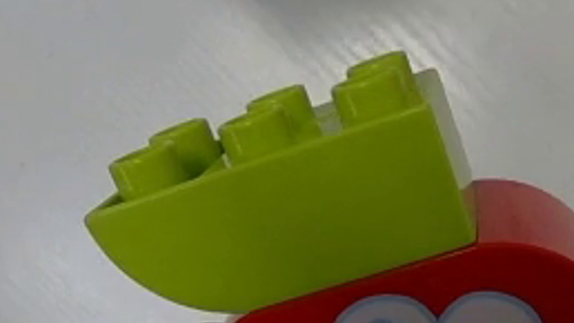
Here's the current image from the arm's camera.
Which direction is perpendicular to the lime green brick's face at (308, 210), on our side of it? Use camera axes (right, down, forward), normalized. x=-0.18, y=0.24, z=-0.95
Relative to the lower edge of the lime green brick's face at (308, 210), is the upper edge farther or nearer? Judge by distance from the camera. nearer
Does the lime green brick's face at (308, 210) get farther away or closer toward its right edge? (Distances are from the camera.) closer
